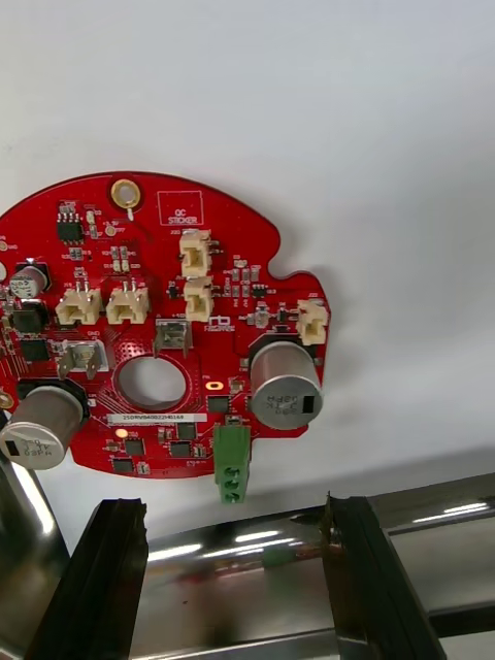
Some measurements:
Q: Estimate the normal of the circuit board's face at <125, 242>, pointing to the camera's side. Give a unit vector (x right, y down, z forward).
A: [0.04, 0.49, -0.87]
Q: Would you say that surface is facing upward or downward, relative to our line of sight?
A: down
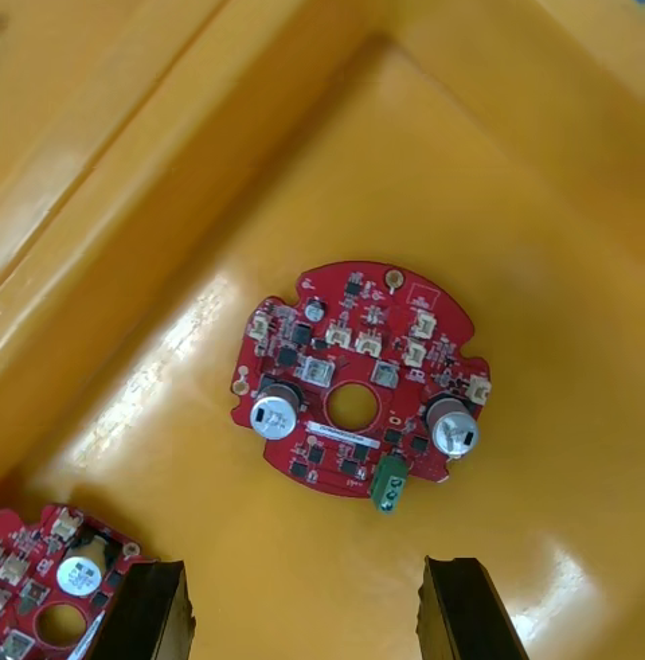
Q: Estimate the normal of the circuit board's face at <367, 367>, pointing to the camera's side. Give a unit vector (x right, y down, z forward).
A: [-0.03, 0.23, -0.97]
